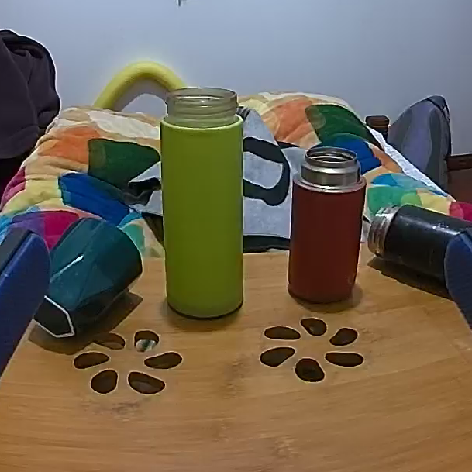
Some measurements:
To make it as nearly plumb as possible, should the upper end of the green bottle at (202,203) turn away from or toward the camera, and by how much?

turn it toward the camera by 1 degree

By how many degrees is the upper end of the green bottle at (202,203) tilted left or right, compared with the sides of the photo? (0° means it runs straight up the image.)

left by 3 degrees

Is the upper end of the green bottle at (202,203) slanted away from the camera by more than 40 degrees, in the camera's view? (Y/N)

N

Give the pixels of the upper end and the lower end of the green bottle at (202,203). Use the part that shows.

(198,88) and (209,317)

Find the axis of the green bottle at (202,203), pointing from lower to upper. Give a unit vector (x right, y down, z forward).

(-0.02, -0.89, -0.45)

